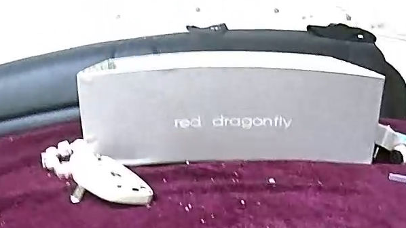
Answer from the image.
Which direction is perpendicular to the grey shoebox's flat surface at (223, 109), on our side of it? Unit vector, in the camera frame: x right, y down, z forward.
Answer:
x=0.02, y=0.25, z=-0.97
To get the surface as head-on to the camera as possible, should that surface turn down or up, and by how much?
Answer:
turn it 14° up
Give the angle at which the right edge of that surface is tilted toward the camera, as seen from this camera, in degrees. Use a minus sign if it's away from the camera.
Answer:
-4
